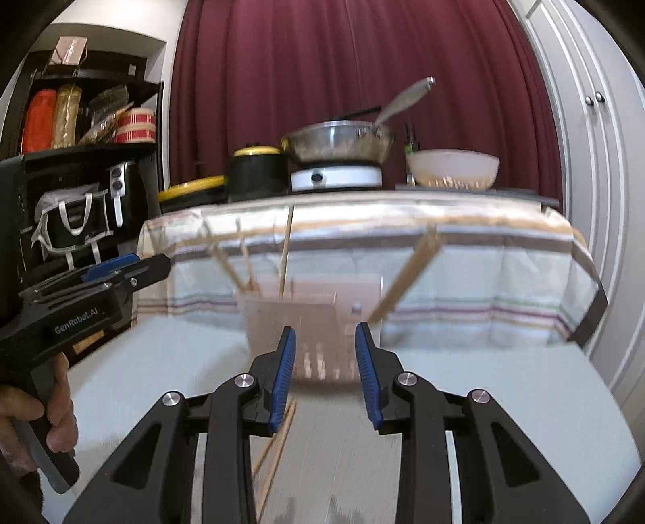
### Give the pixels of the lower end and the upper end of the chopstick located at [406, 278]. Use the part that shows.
[370, 324] and [440, 230]

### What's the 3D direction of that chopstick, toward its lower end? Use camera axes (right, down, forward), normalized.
[-0.24, 0.67, 0.70]

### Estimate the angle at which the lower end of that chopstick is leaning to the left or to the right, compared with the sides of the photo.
36° to the left.

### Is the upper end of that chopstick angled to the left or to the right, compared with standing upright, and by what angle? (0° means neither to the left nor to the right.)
28° to the right.

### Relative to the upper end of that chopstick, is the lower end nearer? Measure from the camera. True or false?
False.

